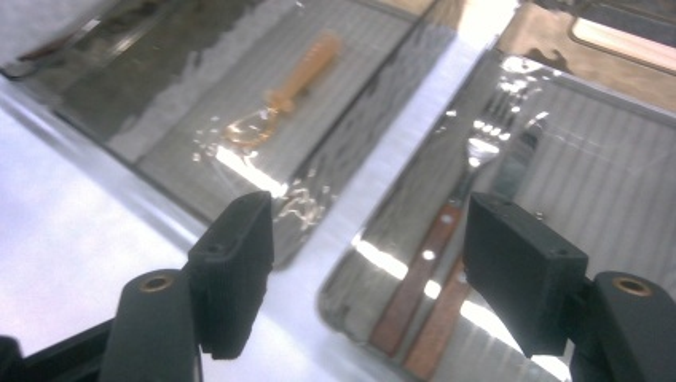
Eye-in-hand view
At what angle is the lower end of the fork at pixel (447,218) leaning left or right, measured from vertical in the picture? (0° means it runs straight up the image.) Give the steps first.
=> Ends: lower (380,349); upper (517,80)
Result: Left by 27°
